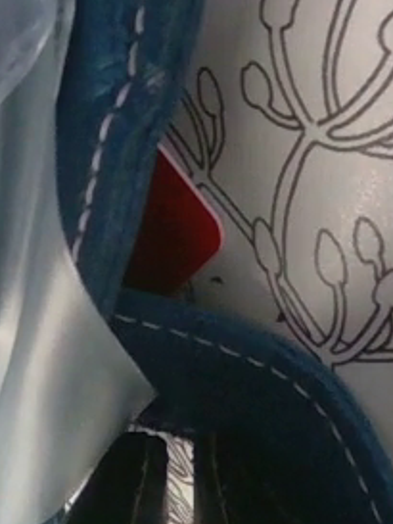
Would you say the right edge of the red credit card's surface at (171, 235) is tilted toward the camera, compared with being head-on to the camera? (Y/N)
Y
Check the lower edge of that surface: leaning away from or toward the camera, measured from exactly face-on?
Away.
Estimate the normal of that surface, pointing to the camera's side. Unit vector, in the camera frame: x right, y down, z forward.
(-0.61, 0.41, -0.68)
